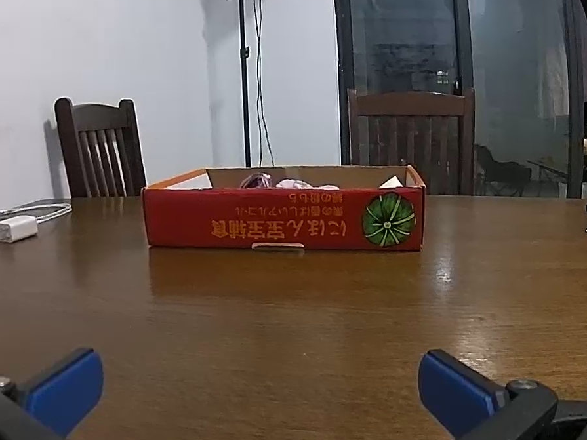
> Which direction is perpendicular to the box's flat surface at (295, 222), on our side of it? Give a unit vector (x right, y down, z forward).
[-0.16, 0.22, -0.96]
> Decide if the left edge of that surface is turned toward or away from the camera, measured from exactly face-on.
away
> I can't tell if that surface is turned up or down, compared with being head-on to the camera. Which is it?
down
